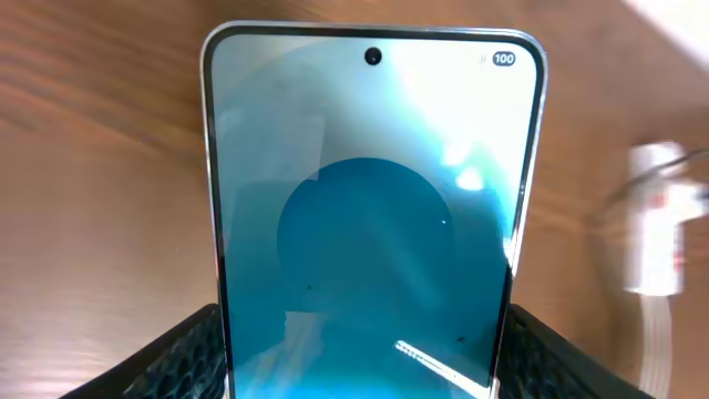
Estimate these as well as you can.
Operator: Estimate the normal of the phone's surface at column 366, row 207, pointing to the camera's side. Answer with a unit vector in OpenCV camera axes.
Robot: (-0.02, 0.26, -0.96)
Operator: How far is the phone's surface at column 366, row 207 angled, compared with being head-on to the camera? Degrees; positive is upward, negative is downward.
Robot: -17
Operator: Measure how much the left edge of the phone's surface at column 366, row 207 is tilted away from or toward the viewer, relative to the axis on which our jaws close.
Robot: 1° away from the viewer
